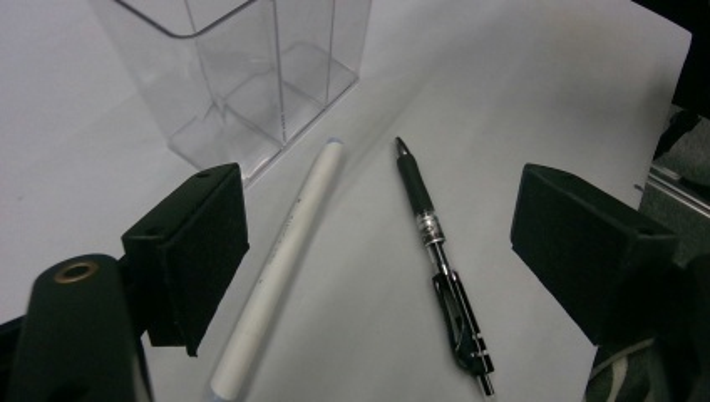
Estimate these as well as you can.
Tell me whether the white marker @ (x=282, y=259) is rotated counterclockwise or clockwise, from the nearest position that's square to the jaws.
clockwise
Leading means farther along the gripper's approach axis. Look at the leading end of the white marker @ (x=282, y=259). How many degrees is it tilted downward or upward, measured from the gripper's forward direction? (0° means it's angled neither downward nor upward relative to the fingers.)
upward by 46°
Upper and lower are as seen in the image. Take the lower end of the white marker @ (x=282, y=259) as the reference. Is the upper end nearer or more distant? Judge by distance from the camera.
more distant
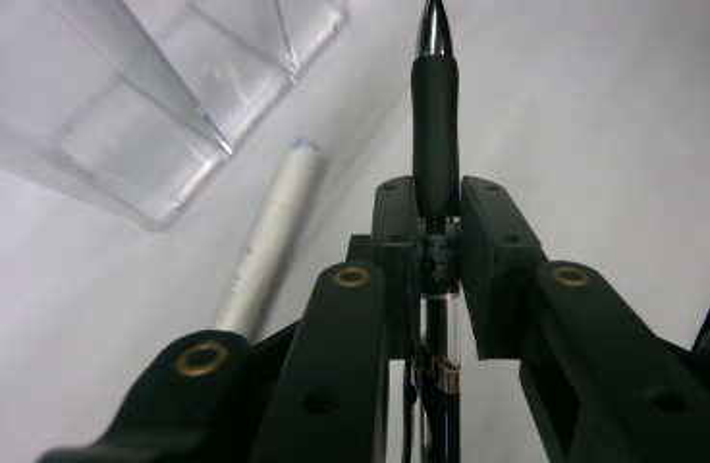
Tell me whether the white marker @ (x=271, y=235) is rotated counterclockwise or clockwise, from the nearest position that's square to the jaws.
clockwise
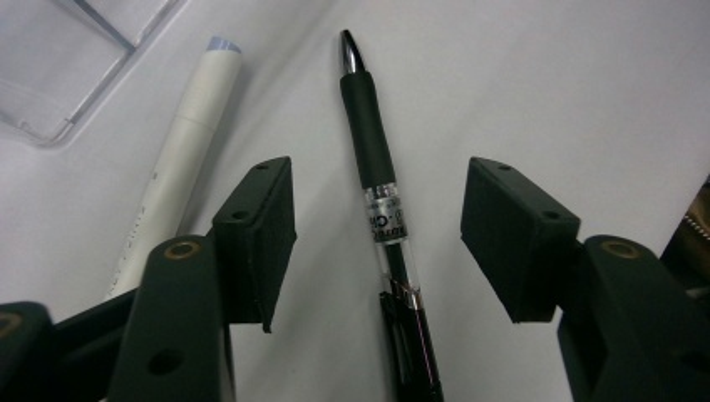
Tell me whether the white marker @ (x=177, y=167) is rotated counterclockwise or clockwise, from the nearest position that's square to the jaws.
clockwise
